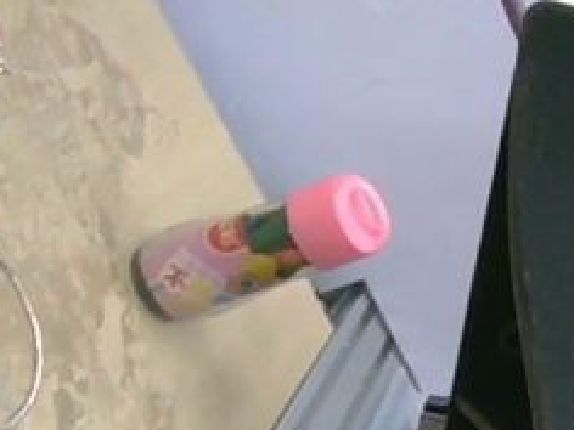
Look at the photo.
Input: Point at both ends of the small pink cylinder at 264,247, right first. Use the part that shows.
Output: 385,206 and 136,291
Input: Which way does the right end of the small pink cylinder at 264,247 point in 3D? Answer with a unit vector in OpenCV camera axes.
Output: x=0.84, y=-0.33, z=-0.42
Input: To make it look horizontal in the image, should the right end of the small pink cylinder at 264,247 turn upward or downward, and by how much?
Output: Turn it 19 degrees down.
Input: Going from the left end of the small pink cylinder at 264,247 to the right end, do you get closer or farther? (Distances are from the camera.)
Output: Closer.
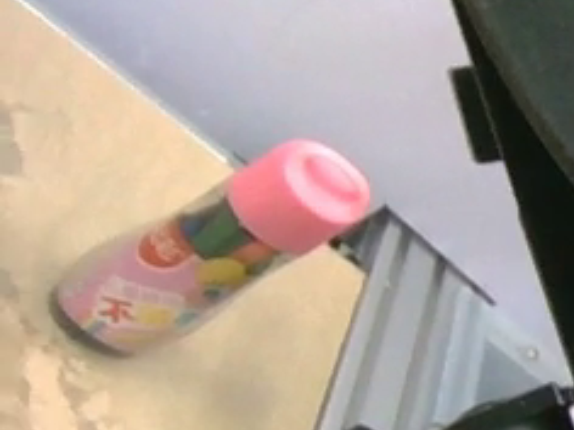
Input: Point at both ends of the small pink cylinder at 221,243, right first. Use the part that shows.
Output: 352,164 and 70,333
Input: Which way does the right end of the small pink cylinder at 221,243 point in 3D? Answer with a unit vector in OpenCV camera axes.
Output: x=0.70, y=-0.52, z=-0.49
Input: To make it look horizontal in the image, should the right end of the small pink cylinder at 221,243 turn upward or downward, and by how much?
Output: Turn it 31 degrees down.
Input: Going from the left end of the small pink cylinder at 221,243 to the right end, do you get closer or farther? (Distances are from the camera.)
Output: Closer.
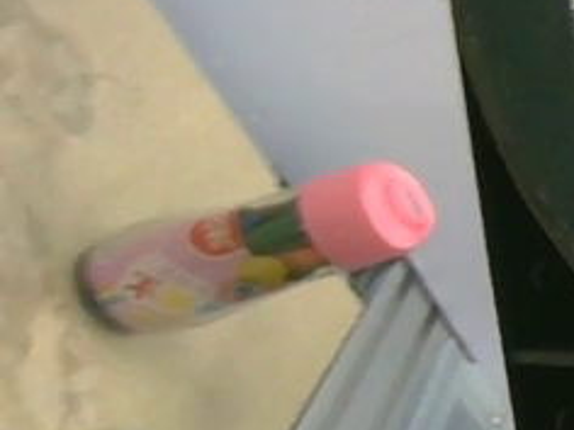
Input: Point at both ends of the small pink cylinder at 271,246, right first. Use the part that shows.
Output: 429,198 and 84,302
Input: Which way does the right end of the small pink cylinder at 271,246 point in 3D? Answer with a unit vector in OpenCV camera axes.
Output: x=0.83, y=-0.32, z=-0.45
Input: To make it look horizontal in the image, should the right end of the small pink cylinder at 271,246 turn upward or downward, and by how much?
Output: Turn it 17 degrees down.
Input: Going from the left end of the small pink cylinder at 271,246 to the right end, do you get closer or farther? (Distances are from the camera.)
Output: Closer.
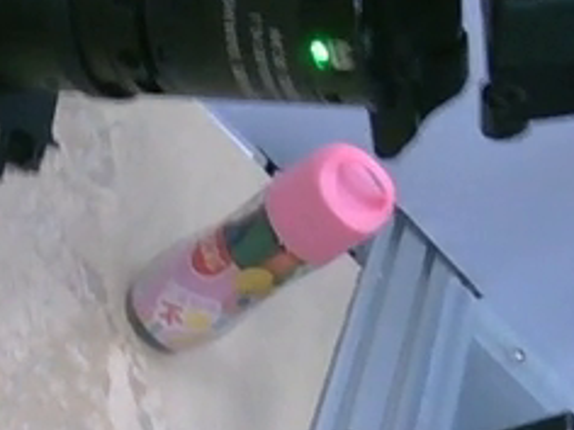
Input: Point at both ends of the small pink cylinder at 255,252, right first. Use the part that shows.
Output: 385,168 and 135,329
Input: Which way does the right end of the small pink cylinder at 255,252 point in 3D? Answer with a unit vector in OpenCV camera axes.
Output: x=0.72, y=-0.48, z=-0.49
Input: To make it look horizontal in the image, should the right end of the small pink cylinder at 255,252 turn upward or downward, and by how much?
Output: Turn it 33 degrees down.
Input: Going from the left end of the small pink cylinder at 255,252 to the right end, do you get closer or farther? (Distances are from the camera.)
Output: Closer.
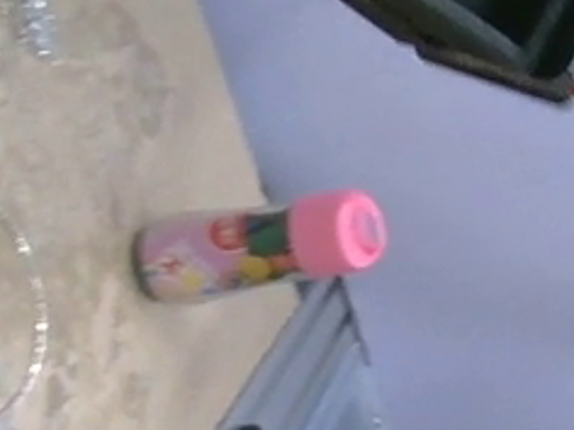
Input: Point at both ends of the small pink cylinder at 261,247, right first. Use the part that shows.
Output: 385,225 and 134,270
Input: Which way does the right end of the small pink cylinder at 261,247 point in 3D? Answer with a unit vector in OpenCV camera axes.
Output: x=0.90, y=-0.18, z=-0.40
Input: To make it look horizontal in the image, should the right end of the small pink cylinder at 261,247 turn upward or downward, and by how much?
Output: Turn it 10 degrees down.
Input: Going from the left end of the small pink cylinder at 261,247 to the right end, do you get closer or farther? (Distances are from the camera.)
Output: Closer.
